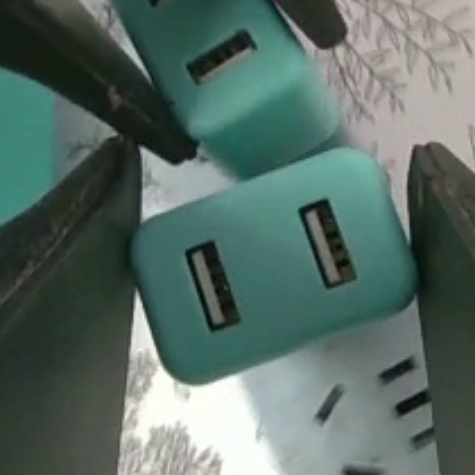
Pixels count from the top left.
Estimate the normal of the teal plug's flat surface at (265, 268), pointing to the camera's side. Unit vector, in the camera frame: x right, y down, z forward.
x=-0.07, y=0.09, z=-0.99
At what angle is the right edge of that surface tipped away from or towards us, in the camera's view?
3 deg towards.
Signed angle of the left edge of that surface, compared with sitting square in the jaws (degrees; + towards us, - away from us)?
-1
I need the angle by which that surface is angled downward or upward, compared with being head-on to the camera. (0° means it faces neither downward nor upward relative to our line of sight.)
7 deg down.
